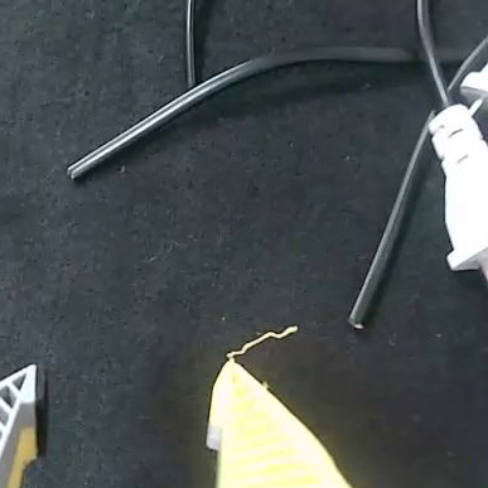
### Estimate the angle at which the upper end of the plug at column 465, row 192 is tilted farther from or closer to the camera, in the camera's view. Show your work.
Ends: upper column 457, row 104; lower column 472, row 279
Axis, lower to upper (right, down, forward): (-0.01, -0.96, 0.29)
Result: 20° farther.

